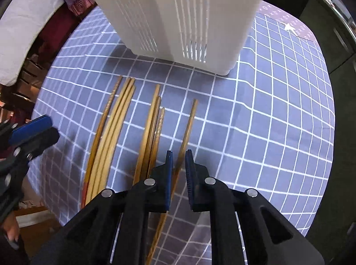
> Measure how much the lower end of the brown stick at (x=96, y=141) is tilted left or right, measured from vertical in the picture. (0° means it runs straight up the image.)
Left by 16 degrees.
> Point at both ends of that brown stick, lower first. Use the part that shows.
(x=83, y=209) and (x=121, y=76)
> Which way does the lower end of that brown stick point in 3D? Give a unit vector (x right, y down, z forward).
x=-0.31, y=0.95, z=-0.10
